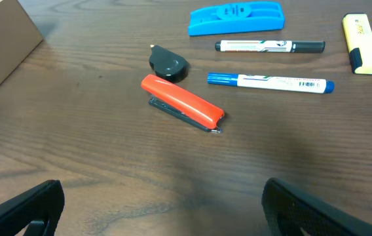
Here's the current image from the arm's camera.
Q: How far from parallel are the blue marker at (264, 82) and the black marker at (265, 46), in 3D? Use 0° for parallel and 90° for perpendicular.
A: 2 degrees.
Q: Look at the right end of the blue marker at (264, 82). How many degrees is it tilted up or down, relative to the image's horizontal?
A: Down by 5 degrees.
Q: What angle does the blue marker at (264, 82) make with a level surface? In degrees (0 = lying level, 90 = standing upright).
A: 1 degree.
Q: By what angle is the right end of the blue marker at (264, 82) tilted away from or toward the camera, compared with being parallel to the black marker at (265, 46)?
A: Toward the camera by 2 degrees.
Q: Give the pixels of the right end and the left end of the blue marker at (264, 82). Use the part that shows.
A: (334, 87) and (207, 77)
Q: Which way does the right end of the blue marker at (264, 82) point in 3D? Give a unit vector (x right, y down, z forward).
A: x=0.96, y=0.14, z=-0.25
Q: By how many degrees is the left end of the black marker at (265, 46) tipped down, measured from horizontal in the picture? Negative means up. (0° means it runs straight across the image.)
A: -1
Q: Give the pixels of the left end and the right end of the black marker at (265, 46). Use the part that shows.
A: (215, 46) and (324, 47)
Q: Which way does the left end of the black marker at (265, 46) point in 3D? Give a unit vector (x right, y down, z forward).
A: x=-0.97, y=-0.12, z=0.22
